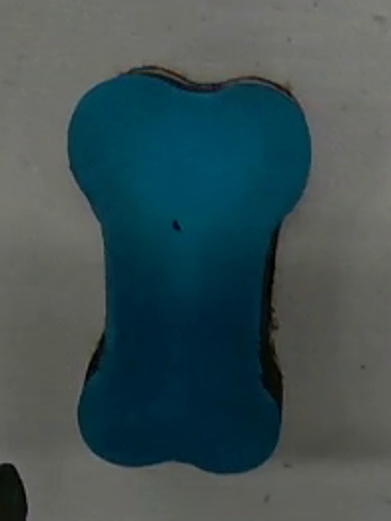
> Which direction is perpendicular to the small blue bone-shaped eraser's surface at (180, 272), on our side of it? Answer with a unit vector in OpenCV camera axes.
(-0.08, 0.32, -0.94)
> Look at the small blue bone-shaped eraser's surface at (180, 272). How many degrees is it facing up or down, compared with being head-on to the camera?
down by 20 deg
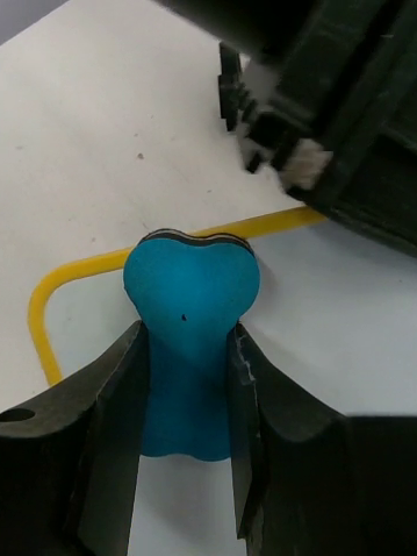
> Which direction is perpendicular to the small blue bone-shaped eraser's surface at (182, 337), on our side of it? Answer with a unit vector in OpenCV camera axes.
(0.02, 0.28, -0.96)
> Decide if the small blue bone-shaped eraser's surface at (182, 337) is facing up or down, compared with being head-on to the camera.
down
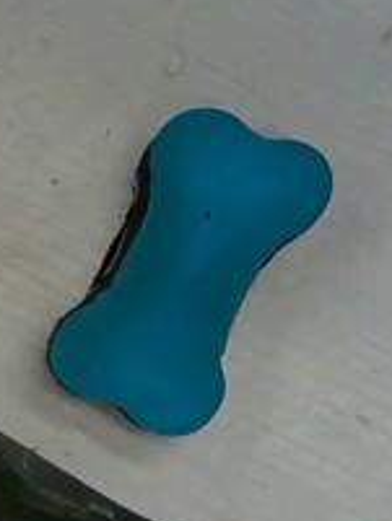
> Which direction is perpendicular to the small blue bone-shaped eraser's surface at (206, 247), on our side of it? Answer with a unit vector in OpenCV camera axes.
(0.16, -0.12, -0.98)
